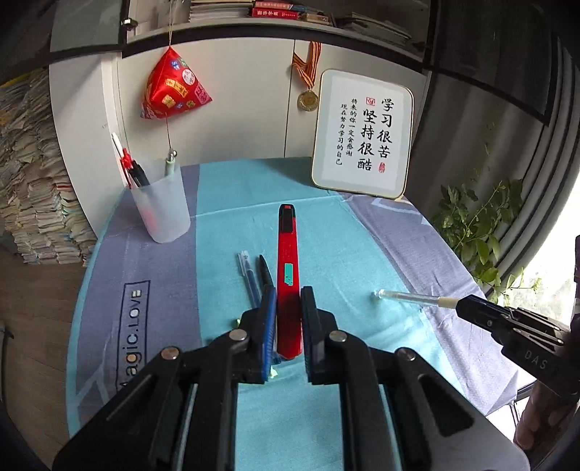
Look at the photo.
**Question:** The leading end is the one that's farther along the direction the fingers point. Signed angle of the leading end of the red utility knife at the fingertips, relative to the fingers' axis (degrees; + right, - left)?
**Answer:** -2

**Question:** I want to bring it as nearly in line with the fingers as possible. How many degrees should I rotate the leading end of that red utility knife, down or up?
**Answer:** Turn it 33° down.

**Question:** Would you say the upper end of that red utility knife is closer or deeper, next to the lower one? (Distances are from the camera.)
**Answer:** Deeper.

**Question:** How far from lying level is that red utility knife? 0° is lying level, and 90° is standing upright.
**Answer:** 5°.

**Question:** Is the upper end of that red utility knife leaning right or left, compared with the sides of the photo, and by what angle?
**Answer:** 2° left.

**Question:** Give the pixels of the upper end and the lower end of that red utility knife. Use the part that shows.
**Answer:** column 286, row 204 and column 291, row 359

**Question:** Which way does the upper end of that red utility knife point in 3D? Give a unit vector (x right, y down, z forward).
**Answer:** (-0.03, -0.75, 0.66)

